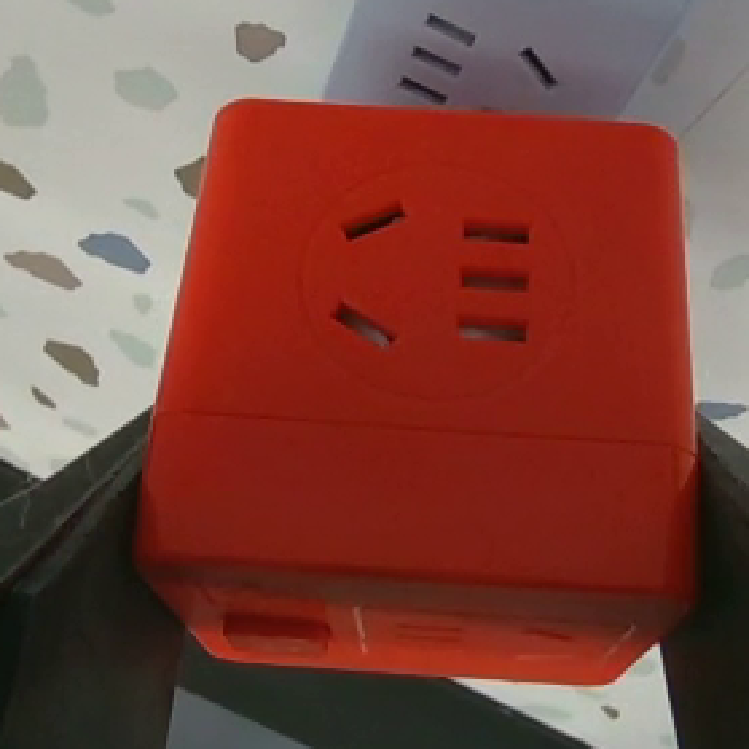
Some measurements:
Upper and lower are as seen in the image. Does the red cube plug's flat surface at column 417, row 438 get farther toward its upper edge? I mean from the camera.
yes
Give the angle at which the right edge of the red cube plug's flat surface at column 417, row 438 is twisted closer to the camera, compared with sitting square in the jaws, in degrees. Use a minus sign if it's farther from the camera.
-2
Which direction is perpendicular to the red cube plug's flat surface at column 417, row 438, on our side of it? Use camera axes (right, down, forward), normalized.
[-0.02, -0.35, -0.94]
